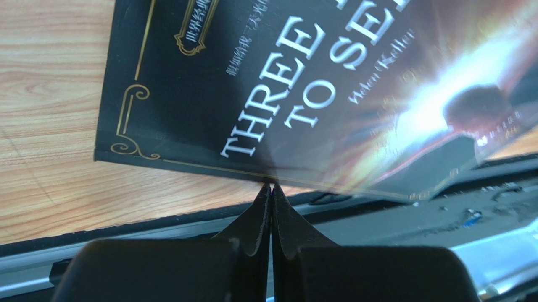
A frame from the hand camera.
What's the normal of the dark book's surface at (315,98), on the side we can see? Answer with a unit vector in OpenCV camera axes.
x=0.23, y=0.67, z=-0.71
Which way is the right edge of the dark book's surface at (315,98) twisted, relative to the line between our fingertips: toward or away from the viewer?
away from the viewer
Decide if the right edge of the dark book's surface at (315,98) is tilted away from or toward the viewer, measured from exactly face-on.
away from the viewer
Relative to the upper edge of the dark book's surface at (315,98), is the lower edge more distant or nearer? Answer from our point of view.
more distant
